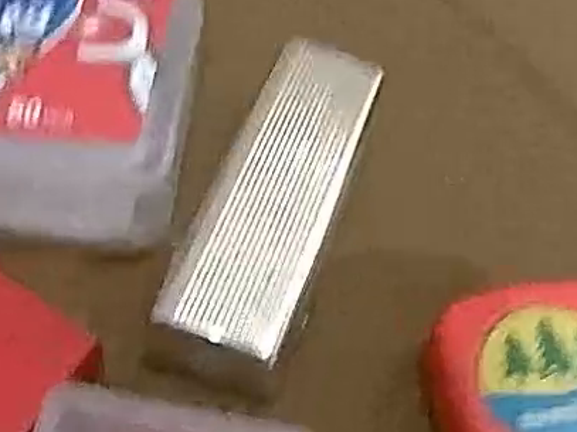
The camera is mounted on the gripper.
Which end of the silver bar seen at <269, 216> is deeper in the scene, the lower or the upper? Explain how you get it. Ends: upper <343, 50>; lower <197, 384>
Axis, lower to upper (right, down, forward): [0.32, -0.76, 0.57]
Result: The upper end.
